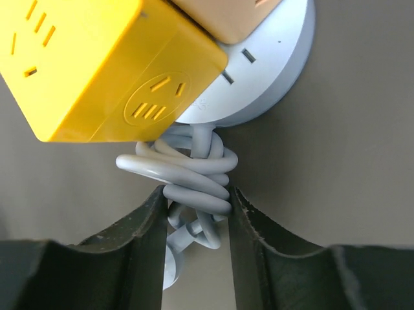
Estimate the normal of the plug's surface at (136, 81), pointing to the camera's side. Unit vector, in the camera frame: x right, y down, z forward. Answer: x=0.57, y=0.77, z=-0.29
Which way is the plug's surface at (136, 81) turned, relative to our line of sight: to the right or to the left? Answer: to the right
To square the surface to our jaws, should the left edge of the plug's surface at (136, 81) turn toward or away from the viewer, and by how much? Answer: turn it 35° away from the viewer
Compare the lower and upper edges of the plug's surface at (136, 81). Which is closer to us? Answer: the upper edge
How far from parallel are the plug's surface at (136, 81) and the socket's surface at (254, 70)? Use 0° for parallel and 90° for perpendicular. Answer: 86°
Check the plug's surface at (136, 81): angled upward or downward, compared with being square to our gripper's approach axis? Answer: downward
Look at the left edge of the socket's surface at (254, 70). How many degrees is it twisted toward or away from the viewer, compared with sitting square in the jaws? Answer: 27° away from the viewer
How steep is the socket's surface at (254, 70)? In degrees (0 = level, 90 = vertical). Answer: 1°
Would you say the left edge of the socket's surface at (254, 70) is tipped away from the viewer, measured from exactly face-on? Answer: yes
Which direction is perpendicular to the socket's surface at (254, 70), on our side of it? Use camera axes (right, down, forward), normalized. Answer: x=-0.43, y=0.08, z=-0.90
